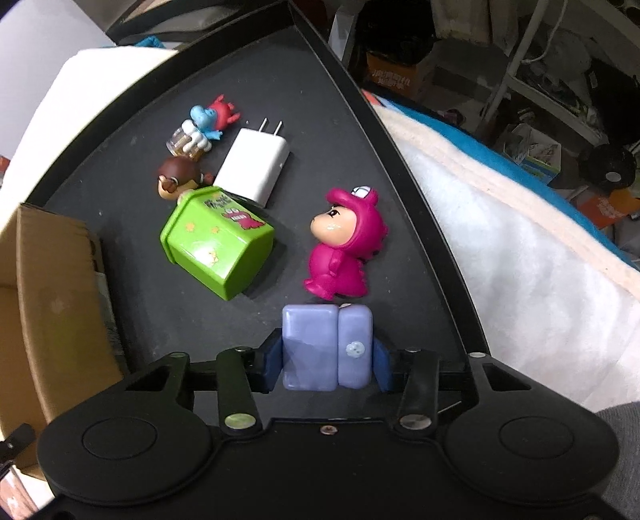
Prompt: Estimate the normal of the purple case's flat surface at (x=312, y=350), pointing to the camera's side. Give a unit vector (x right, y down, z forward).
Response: (-0.11, -0.08, -0.99)

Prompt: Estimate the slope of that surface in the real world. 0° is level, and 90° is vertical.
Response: 4°

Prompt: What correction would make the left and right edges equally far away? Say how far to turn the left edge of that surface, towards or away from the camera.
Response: Turn it 8° towards the camera

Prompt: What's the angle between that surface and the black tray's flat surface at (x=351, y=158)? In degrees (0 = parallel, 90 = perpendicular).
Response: 4°

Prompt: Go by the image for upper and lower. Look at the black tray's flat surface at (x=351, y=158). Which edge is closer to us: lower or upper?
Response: The lower edge

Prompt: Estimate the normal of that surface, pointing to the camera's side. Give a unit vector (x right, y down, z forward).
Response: (-0.16, -0.12, -0.98)

